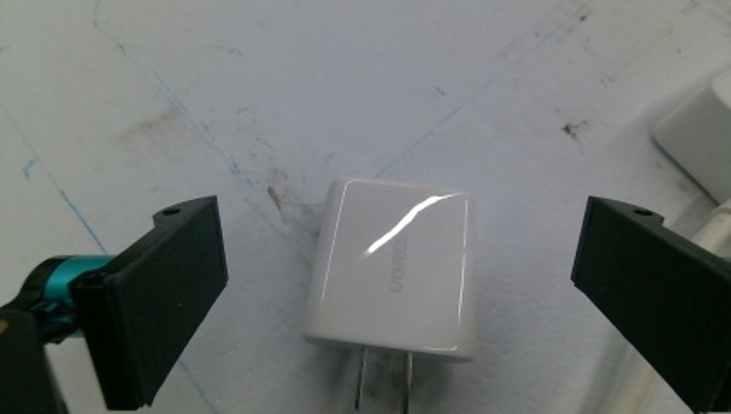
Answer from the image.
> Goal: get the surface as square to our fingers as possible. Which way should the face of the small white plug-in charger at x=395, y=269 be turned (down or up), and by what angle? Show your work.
Normal (right, down, forward): [-0.01, -0.45, -0.90]
Fingers: [0.00, -0.30, 0.95]
Result: Turn it down by 44 deg.
